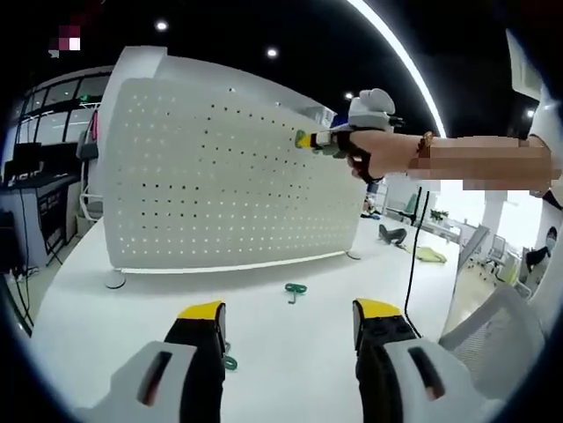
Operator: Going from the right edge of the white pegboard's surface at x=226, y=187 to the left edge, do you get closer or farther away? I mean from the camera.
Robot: Closer
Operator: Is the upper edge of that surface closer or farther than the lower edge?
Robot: Closer
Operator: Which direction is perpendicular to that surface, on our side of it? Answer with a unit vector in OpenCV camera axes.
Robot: x=0.52, y=0.28, z=-0.81
